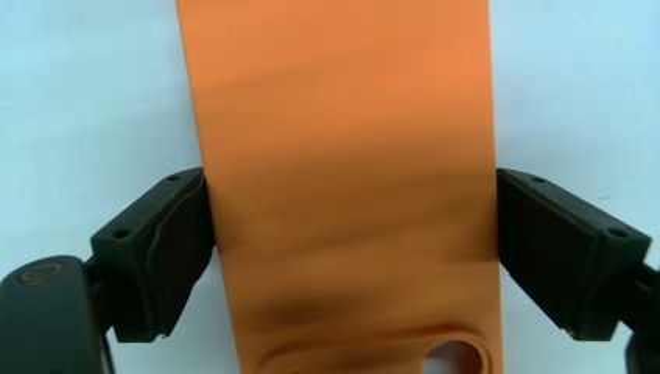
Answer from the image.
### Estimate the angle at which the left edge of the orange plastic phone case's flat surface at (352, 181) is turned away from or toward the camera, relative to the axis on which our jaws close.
1 degree toward.

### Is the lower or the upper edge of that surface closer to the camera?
Upper.

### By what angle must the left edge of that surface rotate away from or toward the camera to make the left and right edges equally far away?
Turn it 4 degrees away from the camera.

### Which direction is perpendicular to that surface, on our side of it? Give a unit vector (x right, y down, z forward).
(0.01, 0.17, -0.98)

